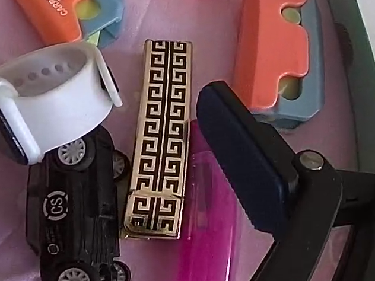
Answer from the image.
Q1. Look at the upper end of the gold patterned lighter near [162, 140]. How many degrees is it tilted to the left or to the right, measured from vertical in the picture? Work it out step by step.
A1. Ends: upper [169, 39]; lower [148, 239]
Result: 6° to the right.

